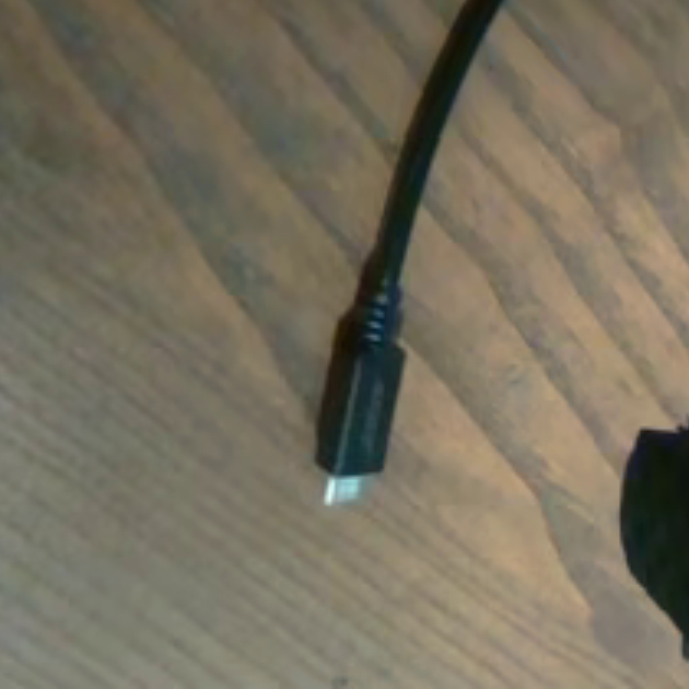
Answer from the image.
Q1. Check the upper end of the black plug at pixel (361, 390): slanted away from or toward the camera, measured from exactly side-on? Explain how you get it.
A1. Ends: upper (380, 279); lower (340, 507)
Axis, lower to upper (right, down, forward): x=0.18, y=-0.92, z=-0.34
Result: toward the camera

